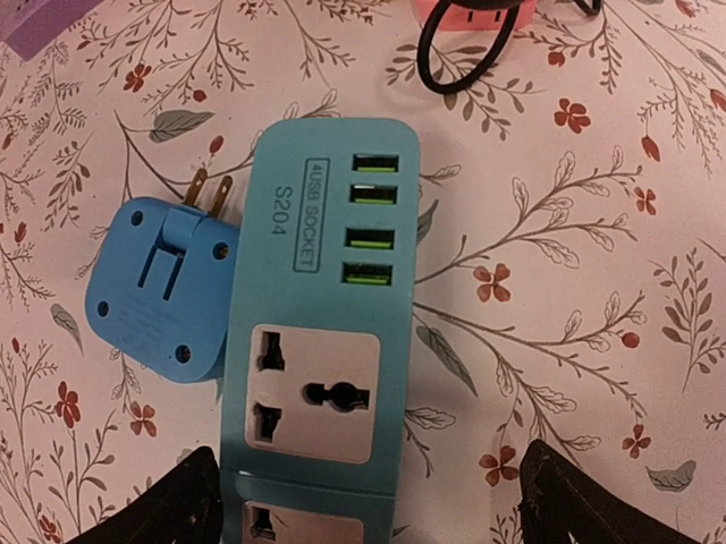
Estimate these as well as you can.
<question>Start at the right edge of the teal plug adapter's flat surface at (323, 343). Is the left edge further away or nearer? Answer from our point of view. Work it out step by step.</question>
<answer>Normal (right, down, forward): (-0.09, -0.18, -0.98)
Result: further away</answer>
